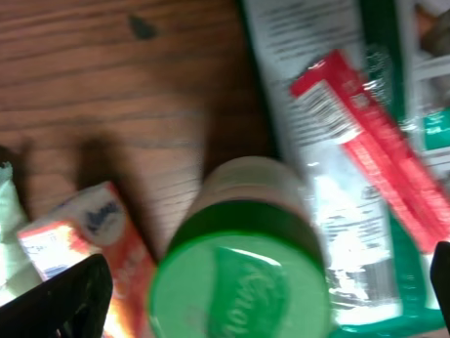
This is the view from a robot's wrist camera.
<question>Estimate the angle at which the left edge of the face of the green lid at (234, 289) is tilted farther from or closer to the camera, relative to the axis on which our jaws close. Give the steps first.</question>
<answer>Normal (right, down, forward): (-0.16, 0.25, -0.95)
Line between the fingertips: (0.99, 0.01, -0.12)
Result: Farther by 2°</answer>
